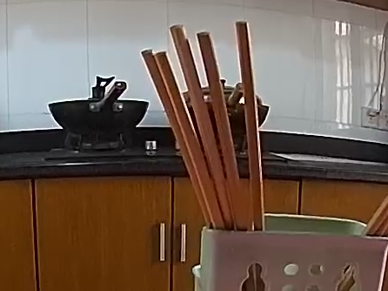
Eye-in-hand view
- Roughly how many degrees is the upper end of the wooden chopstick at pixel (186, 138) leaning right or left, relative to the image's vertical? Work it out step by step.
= Ends: upper (151, 48); lower (219, 230)
Result: Left by 20°.
